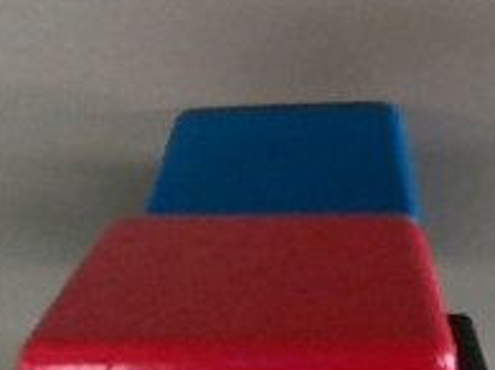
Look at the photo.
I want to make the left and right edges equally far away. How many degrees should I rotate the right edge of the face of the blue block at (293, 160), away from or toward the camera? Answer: turn it away from the camera by 6 deg
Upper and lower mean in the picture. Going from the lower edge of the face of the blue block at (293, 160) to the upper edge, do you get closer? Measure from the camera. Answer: no
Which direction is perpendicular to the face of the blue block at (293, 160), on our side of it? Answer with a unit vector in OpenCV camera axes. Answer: x=-0.08, y=-0.85, z=-0.53
